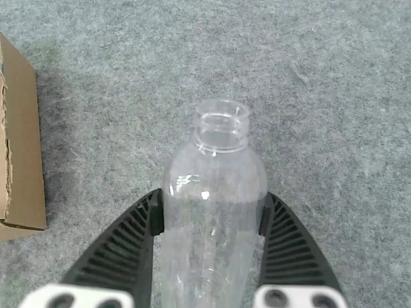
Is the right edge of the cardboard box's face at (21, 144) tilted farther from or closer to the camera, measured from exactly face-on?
Farther.
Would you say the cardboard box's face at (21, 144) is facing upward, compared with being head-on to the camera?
Yes.
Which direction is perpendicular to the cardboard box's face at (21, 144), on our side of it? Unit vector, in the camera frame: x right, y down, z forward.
[0.96, -0.24, 0.13]
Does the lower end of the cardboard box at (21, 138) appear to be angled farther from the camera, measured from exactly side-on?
No.
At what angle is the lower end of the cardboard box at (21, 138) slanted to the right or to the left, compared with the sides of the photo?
3 degrees right.
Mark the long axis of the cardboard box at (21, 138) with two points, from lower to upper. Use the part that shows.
(27, 237) and (16, 35)
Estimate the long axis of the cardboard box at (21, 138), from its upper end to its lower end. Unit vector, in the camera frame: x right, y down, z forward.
[0.27, 0.90, -0.35]
